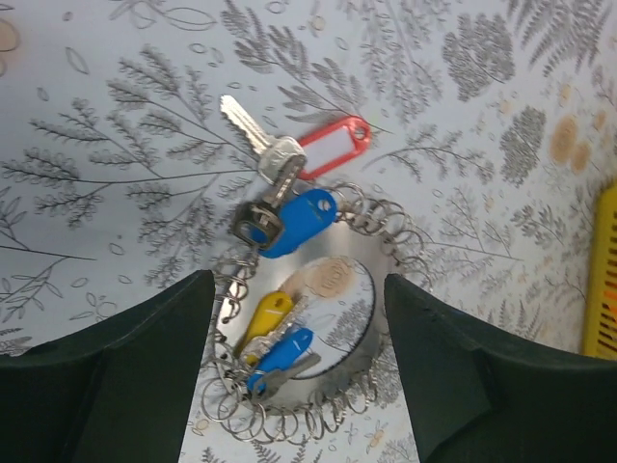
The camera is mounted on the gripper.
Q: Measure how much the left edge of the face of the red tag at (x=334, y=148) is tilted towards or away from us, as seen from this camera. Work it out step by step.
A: Normal (right, down, forward): [0.34, 0.36, -0.87]
Result: Towards by 24 degrees.
